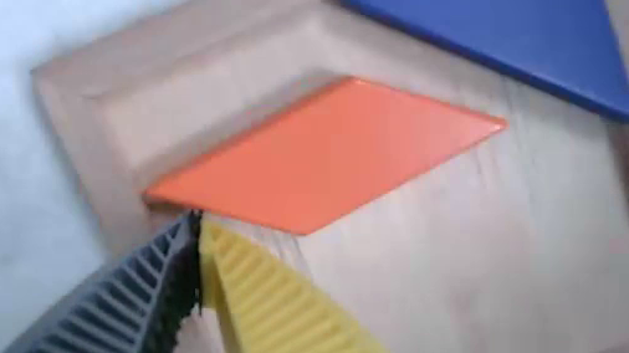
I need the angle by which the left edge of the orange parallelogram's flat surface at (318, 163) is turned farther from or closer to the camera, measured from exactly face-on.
closer to the camera by 10 deg

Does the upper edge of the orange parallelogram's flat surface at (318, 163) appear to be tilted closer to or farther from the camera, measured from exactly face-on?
closer to the camera

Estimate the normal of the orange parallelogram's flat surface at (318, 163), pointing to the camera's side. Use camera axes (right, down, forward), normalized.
(0.17, 0.20, -0.97)

